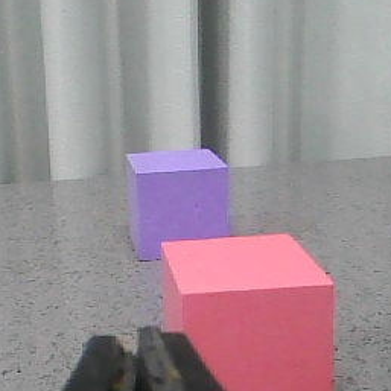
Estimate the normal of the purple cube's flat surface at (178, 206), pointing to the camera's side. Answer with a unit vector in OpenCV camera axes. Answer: x=0.21, y=0.28, z=-0.94
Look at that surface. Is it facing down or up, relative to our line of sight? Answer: Down.
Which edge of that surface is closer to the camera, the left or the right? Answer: The left edge.
